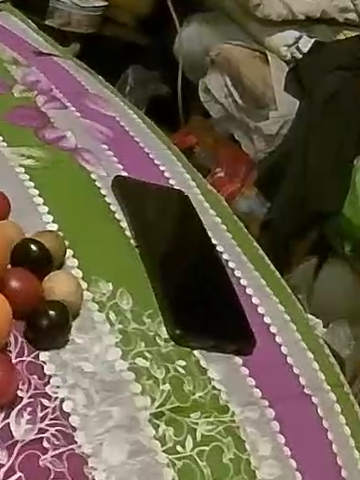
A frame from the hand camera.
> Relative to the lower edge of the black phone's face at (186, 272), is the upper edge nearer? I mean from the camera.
No.
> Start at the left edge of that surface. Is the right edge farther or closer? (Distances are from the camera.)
Farther.
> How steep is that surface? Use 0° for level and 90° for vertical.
4 degrees.
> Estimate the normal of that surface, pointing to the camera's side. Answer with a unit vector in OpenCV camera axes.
[0.44, -0.73, -0.53]
